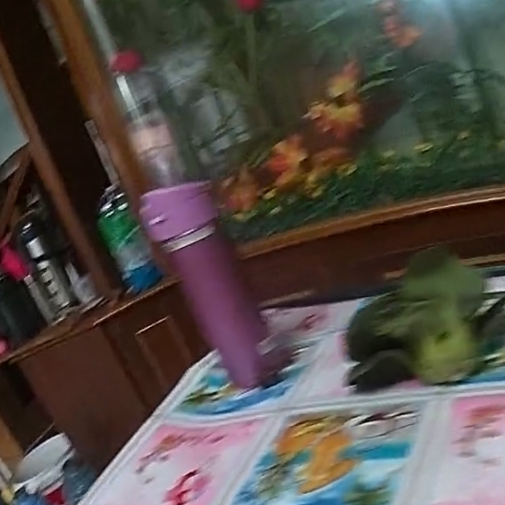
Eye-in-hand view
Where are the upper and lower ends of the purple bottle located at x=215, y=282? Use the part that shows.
x=164, y=182 and x=266, y=383

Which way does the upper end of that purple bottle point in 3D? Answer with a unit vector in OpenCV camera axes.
(-0.41, -0.89, -0.18)

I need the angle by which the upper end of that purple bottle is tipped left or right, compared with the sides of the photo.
27 degrees left

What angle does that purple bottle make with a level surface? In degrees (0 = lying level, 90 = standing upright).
87 degrees

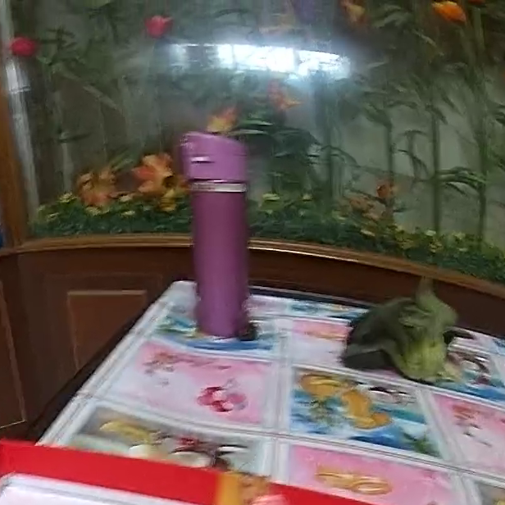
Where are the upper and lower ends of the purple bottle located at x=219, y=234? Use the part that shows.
x=210, y=132 and x=223, y=337

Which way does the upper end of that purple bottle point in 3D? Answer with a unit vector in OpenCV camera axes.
(0.02, -0.98, -0.18)

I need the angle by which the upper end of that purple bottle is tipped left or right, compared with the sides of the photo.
3 degrees left

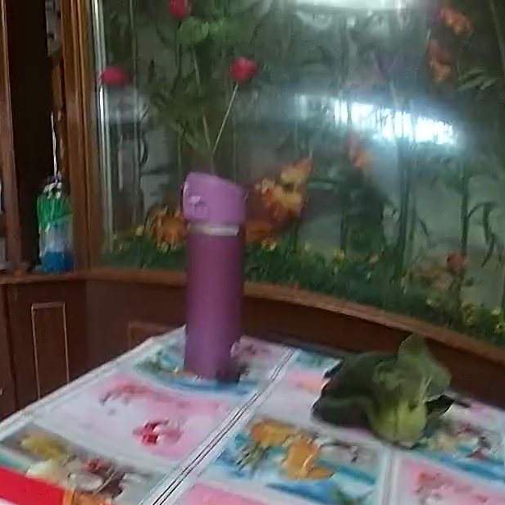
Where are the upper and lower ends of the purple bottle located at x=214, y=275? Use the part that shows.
x=215, y=174 and x=209, y=378

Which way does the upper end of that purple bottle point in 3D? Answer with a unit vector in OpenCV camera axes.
(0.08, -0.99, -0.08)

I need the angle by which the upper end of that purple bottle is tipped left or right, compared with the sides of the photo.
2 degrees right

